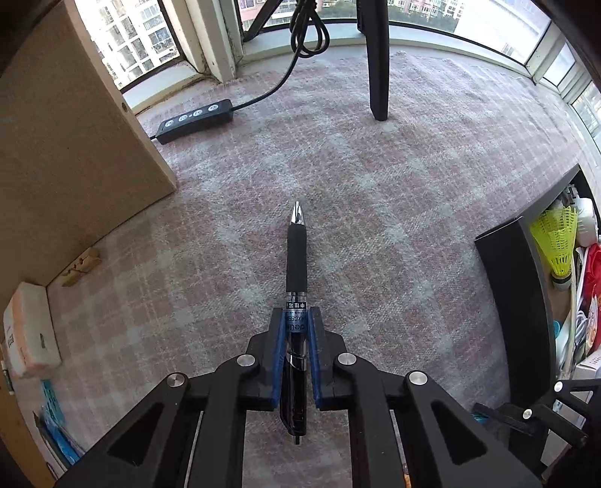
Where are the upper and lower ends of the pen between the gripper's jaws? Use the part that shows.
(298, 201) and (292, 444)
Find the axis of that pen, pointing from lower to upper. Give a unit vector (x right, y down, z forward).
[0.02, -0.93, 0.36]
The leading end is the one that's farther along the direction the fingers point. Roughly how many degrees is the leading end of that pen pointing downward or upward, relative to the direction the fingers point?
56 degrees upward
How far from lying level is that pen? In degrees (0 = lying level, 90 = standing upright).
5 degrees
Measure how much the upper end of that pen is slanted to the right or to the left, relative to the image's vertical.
1 degree to the right
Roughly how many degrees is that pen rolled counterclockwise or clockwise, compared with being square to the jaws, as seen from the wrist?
1 degree clockwise
